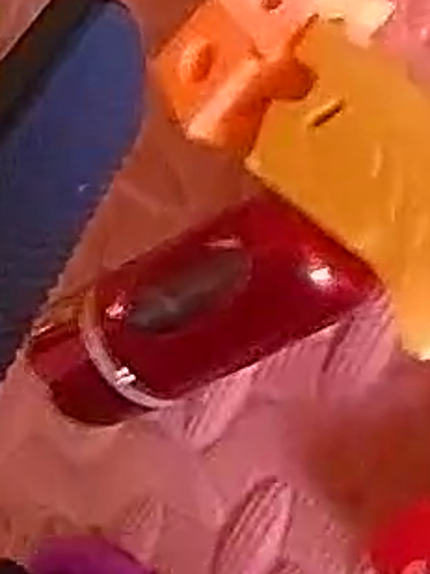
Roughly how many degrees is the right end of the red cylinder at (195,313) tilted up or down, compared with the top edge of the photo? Up by 30°
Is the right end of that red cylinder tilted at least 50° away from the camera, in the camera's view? No
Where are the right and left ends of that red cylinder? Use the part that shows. (341,225) and (48,395)
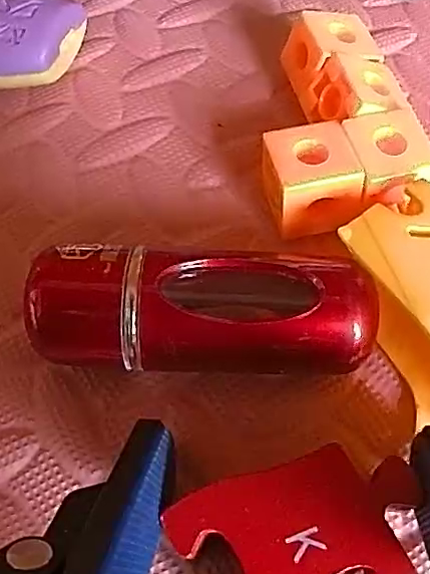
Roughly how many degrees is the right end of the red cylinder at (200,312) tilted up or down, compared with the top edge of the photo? Down by 3°
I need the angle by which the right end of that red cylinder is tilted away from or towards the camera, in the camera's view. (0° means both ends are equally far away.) Towards by 1°
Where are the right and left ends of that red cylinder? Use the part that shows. (376,321) and (24,301)
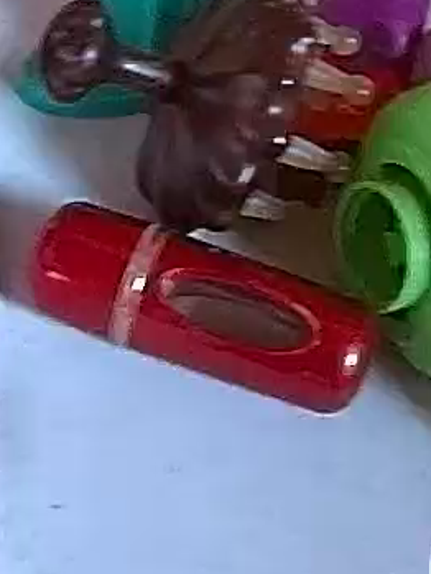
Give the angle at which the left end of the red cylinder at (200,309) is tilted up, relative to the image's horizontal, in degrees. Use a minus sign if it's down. 20
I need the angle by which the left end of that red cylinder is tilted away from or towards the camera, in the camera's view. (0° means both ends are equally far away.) Away by 3°
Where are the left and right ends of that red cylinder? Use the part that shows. (30,248) and (369,370)
